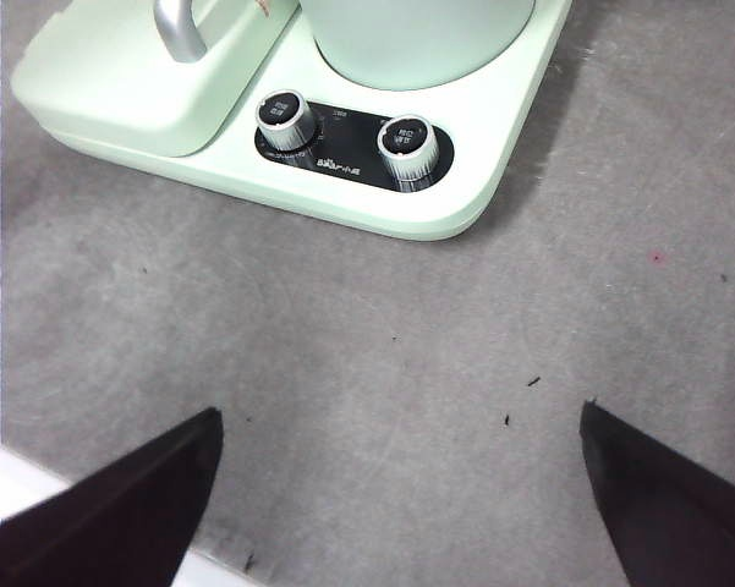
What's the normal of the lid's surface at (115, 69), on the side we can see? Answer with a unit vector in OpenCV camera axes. [-0.26, -0.40, -0.88]
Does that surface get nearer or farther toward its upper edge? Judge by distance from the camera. farther
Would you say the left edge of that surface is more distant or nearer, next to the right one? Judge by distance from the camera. more distant
